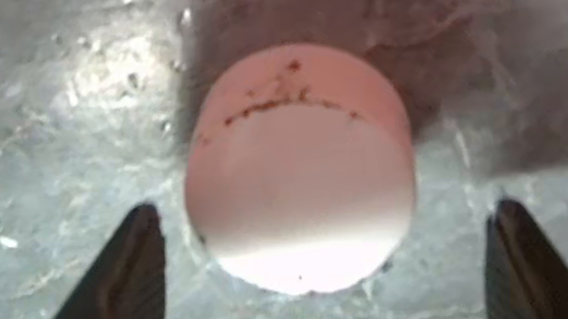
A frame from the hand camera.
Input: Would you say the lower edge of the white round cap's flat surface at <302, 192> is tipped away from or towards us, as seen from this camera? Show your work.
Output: Normal (right, down, forward): [-0.02, 0.58, -0.81]
Result: Away.
